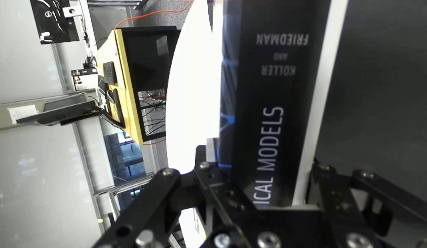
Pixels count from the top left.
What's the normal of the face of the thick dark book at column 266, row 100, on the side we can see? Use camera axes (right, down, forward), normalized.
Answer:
[0.02, 0.38, -0.92]
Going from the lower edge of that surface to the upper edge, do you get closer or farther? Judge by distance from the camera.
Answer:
Closer
